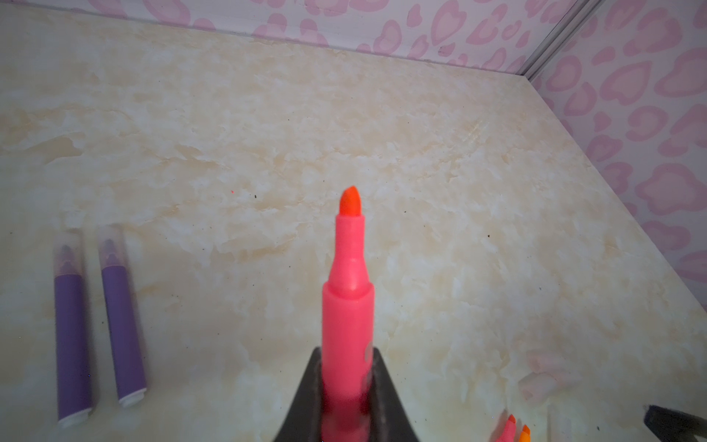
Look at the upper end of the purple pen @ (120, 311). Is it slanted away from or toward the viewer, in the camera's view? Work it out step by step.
Ends: upper (108, 225); lower (133, 404)
Axis, lower to upper (right, down, forward): [-0.47, -0.82, 0.33]
Result: Away
